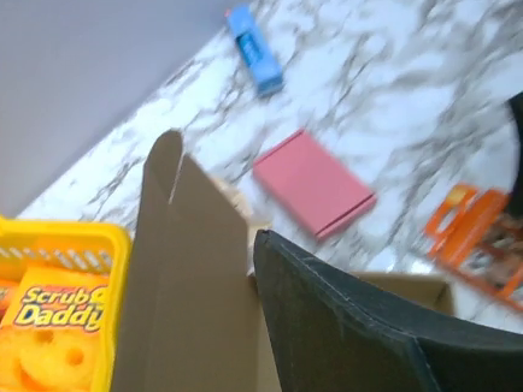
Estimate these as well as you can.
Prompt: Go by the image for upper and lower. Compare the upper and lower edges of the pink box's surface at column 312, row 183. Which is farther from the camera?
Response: upper

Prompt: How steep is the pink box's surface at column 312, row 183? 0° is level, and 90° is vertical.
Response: 1°

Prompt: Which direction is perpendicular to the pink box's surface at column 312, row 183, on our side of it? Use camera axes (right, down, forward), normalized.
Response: (-0.11, -0.45, -0.88)

